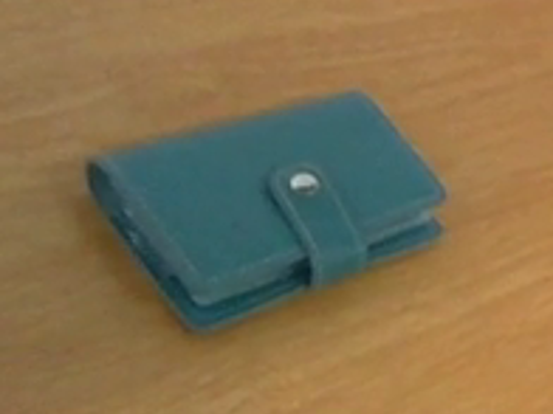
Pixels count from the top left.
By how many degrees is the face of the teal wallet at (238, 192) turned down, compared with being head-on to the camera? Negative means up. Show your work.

Normal (right, down, forward): [0.17, -0.63, -0.76]
Result: -40

